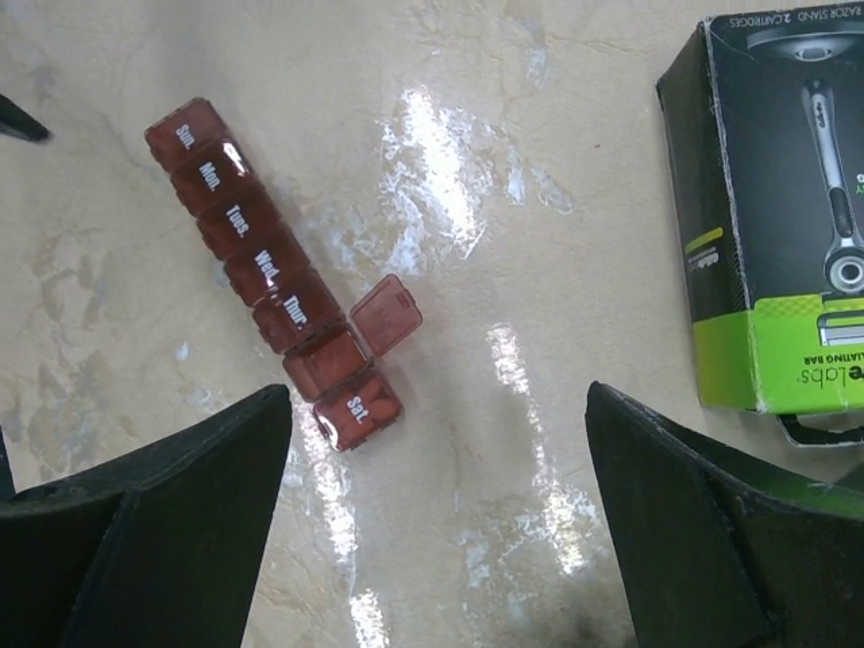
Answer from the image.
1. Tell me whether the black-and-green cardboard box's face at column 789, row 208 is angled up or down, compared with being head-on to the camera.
up
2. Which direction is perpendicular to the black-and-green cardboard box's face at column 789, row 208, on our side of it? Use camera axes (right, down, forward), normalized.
[-0.05, -0.12, -0.99]
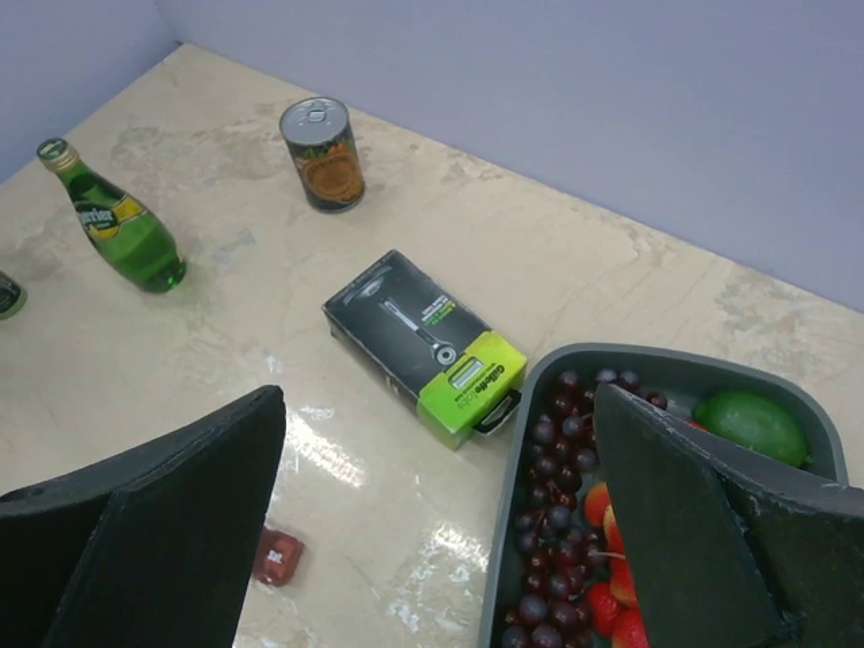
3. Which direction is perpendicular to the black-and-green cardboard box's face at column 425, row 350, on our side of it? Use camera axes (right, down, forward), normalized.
[-0.06, -0.49, -0.87]
